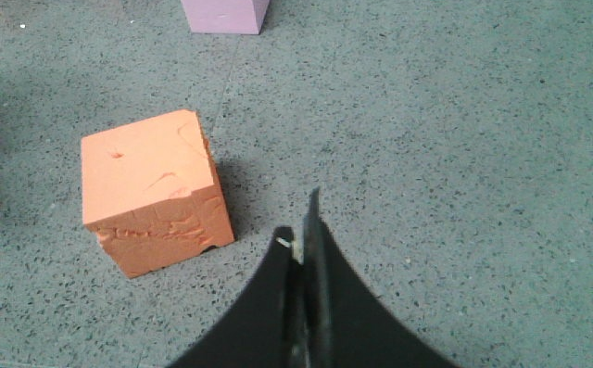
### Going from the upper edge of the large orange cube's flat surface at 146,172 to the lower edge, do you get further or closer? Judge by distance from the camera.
closer

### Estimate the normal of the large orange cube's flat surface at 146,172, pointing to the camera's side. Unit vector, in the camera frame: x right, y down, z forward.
(-0.06, -0.58, -0.82)

